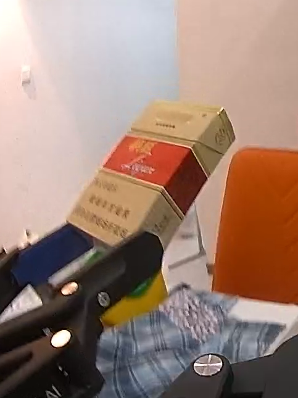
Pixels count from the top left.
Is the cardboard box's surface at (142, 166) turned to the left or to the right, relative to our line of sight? To the left
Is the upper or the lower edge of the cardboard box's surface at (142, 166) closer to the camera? The lower edge
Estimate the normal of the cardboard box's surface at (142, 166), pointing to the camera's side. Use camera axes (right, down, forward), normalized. x=-0.52, y=-0.58, z=-0.63
